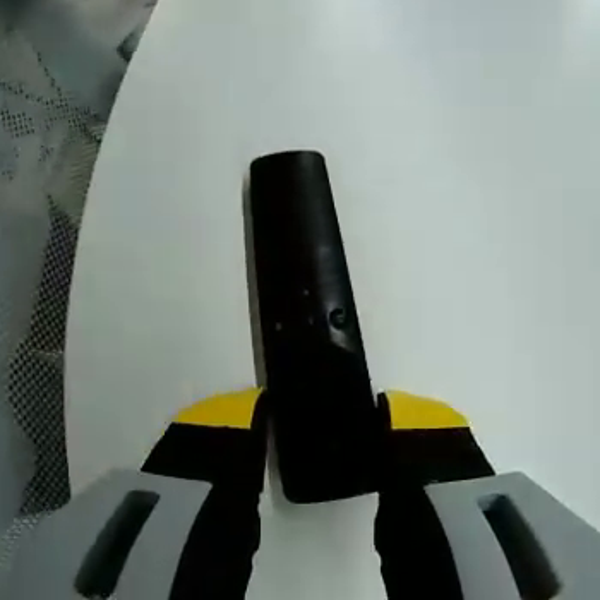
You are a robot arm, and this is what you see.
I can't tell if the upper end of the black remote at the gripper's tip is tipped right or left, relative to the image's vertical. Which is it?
Left.

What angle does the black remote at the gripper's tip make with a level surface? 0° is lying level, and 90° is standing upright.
0°.

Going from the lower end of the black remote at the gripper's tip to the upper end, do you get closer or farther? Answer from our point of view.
Farther.

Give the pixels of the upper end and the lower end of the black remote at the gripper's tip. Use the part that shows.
x=286, y=152 and x=339, y=499

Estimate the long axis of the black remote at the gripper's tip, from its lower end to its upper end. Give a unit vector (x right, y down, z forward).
x=-0.13, y=-0.94, z=0.31

